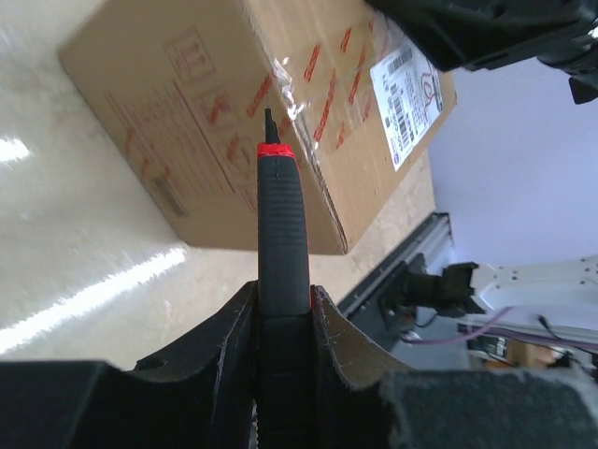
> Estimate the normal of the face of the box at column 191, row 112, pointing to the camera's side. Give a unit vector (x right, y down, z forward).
x=-0.52, y=0.60, z=-0.61
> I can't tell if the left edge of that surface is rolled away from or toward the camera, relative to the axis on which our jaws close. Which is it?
Away.
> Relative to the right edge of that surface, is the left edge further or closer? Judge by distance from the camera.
Further.
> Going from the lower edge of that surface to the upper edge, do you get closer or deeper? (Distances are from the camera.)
Closer.
